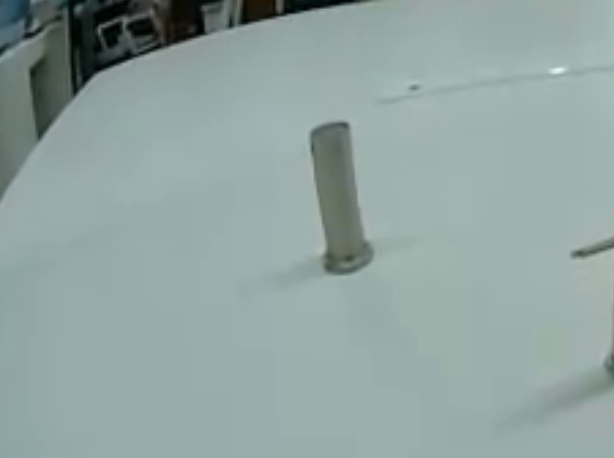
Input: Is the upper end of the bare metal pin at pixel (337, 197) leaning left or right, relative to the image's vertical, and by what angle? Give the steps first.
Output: Ends: upper (329, 123); lower (350, 271)
Result: 8 degrees left
